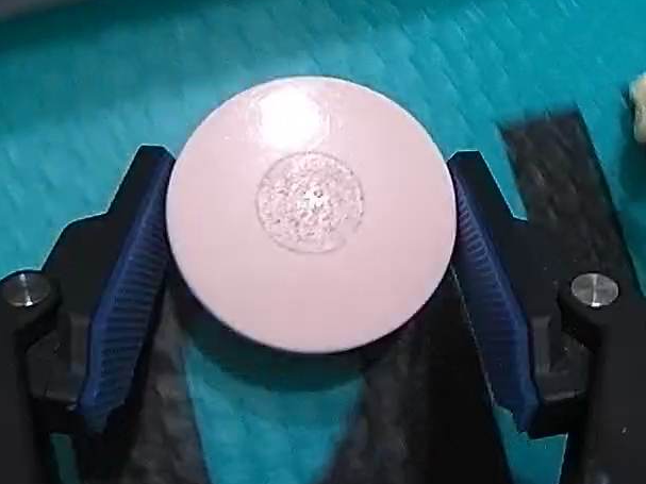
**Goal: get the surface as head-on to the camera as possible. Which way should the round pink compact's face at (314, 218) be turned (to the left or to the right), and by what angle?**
Turn it to the left by 5 deg

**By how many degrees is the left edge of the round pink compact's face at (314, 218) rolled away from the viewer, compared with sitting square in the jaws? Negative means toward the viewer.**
-3

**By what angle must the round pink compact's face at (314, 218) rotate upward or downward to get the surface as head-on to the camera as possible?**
Turn it downward by 14 deg

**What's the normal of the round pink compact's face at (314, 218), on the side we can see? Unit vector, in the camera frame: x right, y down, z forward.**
(0.10, -0.20, -0.97)

